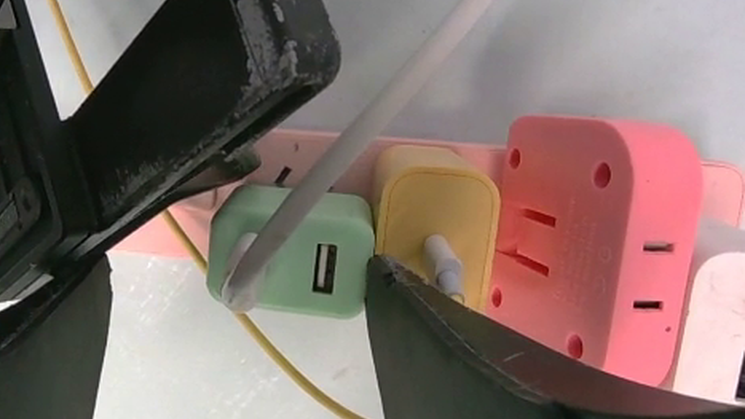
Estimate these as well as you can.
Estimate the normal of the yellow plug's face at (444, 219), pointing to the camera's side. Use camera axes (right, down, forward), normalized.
(0.08, 0.18, -0.98)
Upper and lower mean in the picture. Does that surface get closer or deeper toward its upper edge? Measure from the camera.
Closer
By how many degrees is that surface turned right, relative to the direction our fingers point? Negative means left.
-10
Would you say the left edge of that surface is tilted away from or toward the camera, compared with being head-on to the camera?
Toward
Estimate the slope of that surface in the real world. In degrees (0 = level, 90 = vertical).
1°
